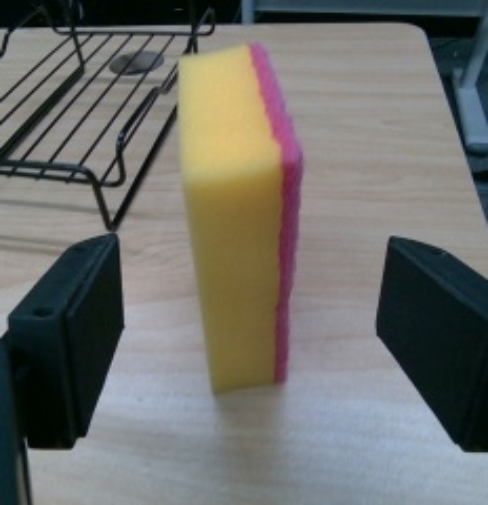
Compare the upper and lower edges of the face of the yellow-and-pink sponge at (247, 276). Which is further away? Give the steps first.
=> Normal (right, down, forward): x=0.09, y=0.73, z=-0.68
Result: The lower edge
